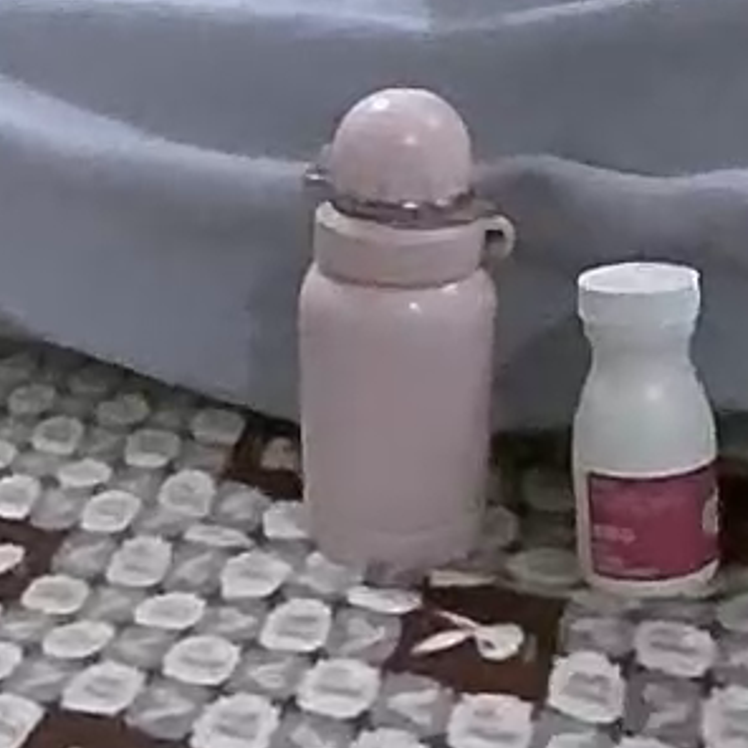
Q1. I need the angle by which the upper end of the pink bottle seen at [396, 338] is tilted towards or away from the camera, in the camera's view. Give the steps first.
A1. Ends: upper [413, 87]; lower [384, 589]
Axis, lower to upper (right, down, forward): x=0.04, y=-0.95, z=-0.30
Result: 16 degrees towards the camera

